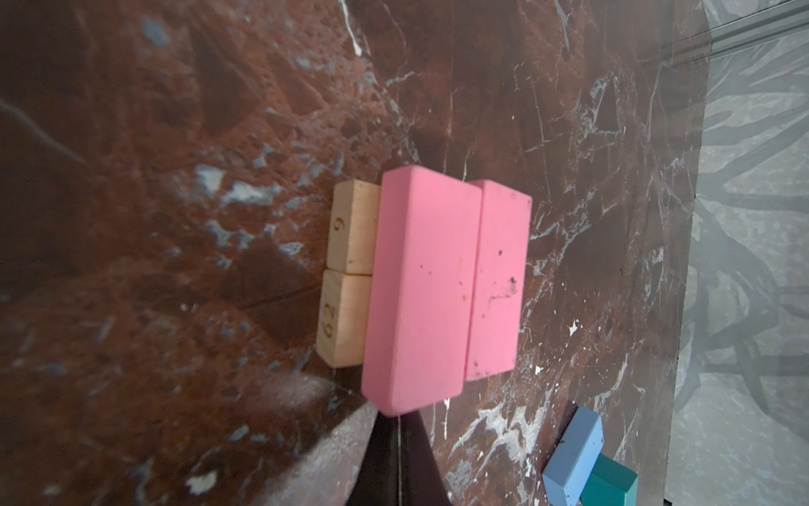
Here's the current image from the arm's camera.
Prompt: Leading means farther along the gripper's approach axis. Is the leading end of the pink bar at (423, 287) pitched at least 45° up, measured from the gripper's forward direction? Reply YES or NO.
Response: YES

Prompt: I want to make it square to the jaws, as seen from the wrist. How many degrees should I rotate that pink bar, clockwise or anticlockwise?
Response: Turn it 6° anticlockwise

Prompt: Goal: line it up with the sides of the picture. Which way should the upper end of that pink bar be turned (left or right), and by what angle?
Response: Turn it 5° left

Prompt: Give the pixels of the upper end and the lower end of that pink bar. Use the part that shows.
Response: (434, 167) and (411, 419)

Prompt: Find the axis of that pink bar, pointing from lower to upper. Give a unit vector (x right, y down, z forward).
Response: (0.10, -1.00, -0.01)

